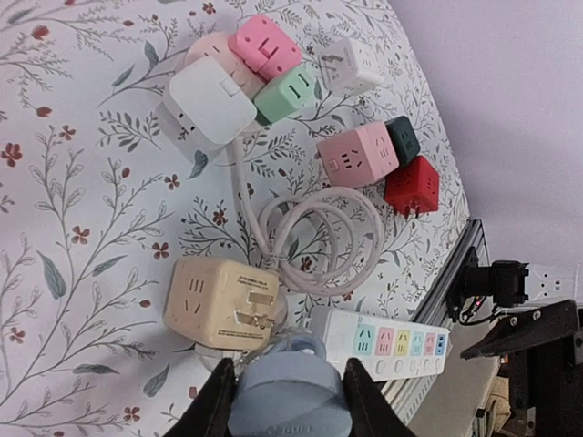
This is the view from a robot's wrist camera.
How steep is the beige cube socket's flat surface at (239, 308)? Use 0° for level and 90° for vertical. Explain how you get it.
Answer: Normal (right, down, forward): x=0.73, y=-0.09, z=-0.68
Up: x=0.63, y=-0.11, z=-0.77
Result: 7°
